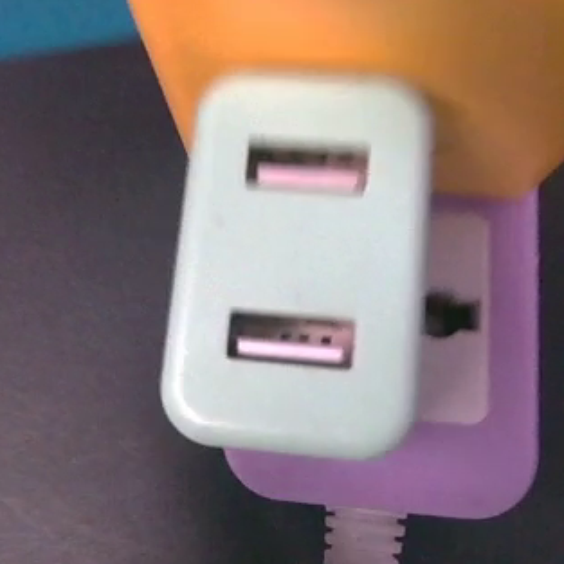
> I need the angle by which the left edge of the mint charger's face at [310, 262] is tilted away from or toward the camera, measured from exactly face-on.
Away from the camera by 3°
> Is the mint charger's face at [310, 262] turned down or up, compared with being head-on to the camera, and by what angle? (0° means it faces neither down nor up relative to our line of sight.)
Up by 13°
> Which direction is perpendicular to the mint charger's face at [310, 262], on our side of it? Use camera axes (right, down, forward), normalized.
x=-0.08, y=-0.19, z=-0.98
